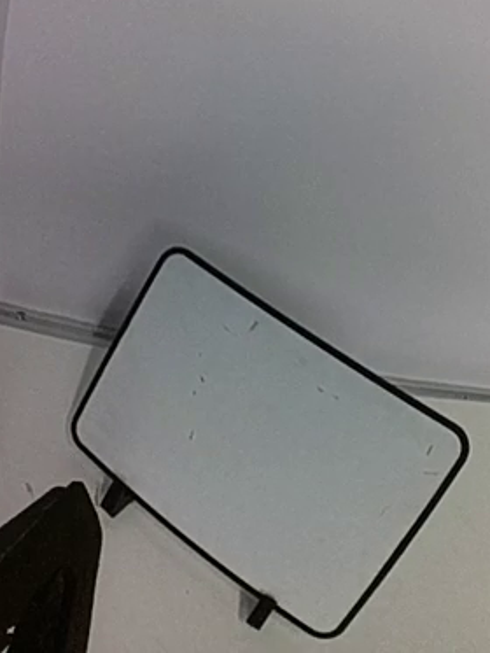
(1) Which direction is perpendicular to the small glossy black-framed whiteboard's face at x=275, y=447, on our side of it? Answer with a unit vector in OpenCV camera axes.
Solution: (-0.45, 0.03, -0.89)
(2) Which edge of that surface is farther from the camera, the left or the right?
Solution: the left edge
